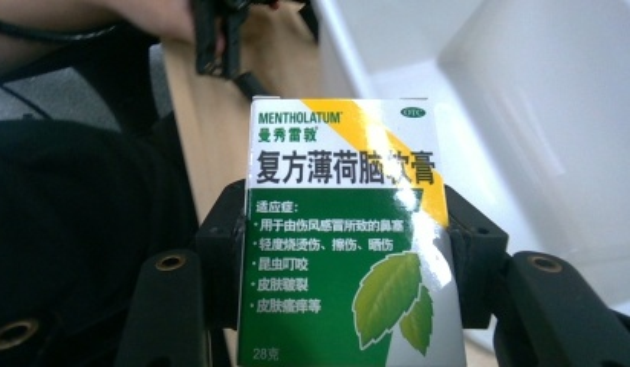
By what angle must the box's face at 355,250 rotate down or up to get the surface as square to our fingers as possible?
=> turn it 35° down
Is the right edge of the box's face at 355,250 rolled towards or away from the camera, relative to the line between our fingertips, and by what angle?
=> 1° towards
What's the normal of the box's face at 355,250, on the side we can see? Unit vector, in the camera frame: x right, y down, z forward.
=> (0.01, -0.29, -0.96)
